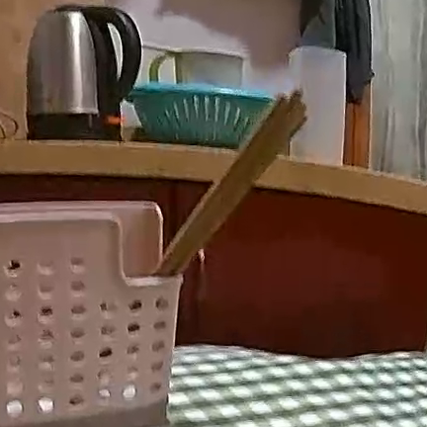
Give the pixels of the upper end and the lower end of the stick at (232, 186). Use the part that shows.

(303, 95) and (159, 278)

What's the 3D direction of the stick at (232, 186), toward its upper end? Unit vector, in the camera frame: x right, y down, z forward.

[0.60, -0.75, -0.26]

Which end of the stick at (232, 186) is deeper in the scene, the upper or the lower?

lower

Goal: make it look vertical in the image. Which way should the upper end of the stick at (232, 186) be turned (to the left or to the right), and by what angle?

turn it 38° left

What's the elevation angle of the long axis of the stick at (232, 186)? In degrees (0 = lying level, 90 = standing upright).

55°

